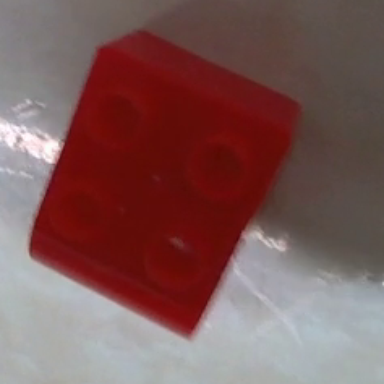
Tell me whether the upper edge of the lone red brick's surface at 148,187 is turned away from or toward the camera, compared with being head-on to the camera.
Toward the camera
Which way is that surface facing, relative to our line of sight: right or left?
Left
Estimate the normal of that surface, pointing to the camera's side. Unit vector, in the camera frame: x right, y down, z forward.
x=-0.21, y=0.33, z=-0.92
